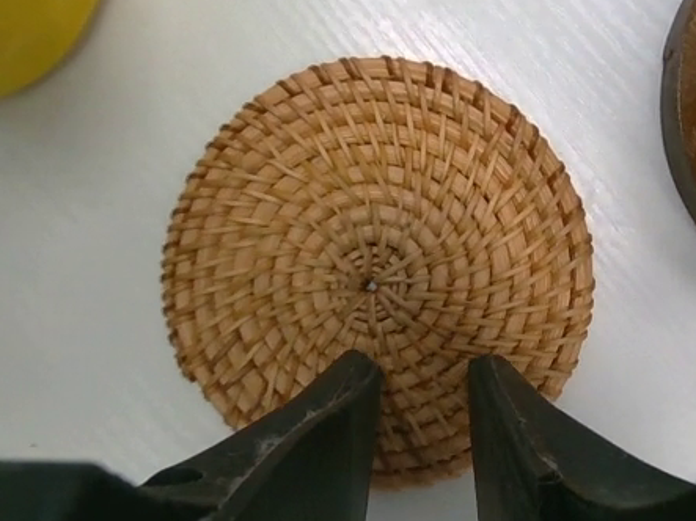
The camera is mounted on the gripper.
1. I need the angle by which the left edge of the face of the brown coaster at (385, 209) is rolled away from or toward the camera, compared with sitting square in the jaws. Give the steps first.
Normal (right, down, forward): x=-0.16, y=0.02, z=-0.99
Line between the fingertips: x=0.99, y=0.00, z=-0.13
Result: 1° away
